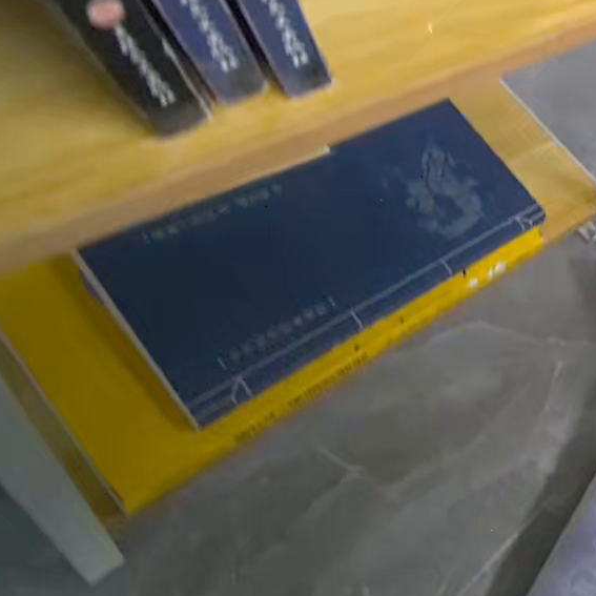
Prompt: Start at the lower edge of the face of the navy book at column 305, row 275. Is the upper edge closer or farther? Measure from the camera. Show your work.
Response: Normal (right, down, forward): x=0.08, y=-0.46, z=-0.88
Result: Farther

